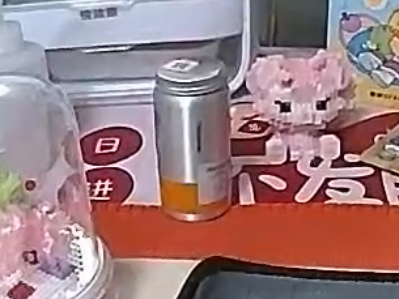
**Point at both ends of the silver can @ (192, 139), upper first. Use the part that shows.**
(188, 57) and (196, 221)

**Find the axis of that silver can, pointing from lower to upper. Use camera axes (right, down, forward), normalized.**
x=-0.04, y=-0.90, z=-0.42

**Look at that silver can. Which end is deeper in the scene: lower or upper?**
Lower.

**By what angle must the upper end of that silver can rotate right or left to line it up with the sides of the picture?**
Turn it right by 3 deg.

